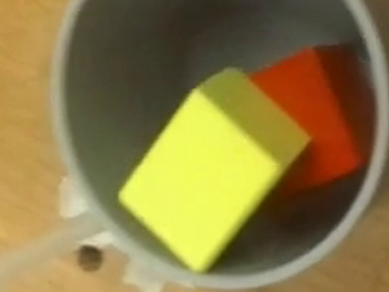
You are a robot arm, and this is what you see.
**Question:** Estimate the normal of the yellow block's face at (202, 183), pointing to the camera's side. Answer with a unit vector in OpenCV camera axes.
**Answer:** x=-0.44, y=0.24, z=-0.86

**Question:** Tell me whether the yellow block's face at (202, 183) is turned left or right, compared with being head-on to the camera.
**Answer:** left

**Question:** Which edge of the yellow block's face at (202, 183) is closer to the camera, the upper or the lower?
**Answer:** upper

